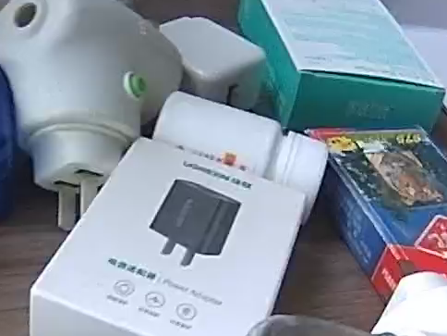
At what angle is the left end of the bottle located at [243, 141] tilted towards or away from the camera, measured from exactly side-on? away by 7 deg
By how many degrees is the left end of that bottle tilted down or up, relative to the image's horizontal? up by 22 deg
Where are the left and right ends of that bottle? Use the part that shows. [161, 109] and [324, 175]
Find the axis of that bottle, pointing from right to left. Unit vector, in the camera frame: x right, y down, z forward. (-0.92, -0.37, 0.14)
